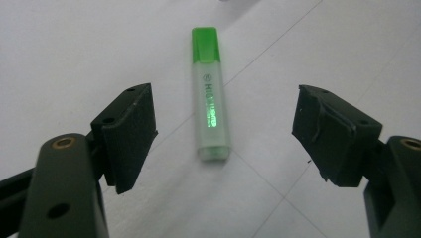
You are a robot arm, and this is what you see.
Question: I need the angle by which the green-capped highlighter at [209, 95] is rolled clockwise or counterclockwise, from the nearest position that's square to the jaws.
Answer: Counterclockwise by 5 degrees.

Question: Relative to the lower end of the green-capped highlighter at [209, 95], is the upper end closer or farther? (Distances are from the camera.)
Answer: Farther.

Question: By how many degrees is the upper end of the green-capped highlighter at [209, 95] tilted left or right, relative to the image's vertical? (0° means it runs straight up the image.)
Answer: Left by 4 degrees.

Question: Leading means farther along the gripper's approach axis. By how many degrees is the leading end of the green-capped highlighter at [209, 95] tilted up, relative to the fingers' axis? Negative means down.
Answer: 51

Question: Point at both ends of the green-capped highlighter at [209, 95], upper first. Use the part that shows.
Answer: [203, 27] and [214, 160]

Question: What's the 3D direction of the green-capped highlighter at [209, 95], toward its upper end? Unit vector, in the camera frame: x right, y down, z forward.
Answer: (-0.07, -0.93, 0.37)

